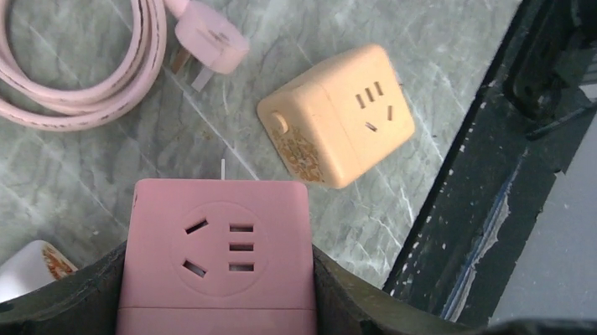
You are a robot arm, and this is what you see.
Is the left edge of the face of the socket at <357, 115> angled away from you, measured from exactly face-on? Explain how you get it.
Normal (right, down, forward): (0.47, 0.04, -0.88)
Result: no
